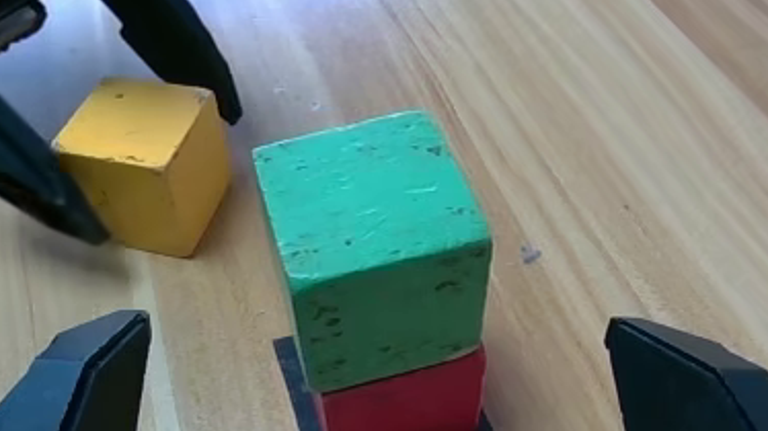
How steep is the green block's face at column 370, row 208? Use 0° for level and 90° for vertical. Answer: 0 degrees.
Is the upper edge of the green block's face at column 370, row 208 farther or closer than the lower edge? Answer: Farther.
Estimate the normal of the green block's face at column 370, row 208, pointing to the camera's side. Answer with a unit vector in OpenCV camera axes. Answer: x=-0.02, y=-0.69, z=-0.72
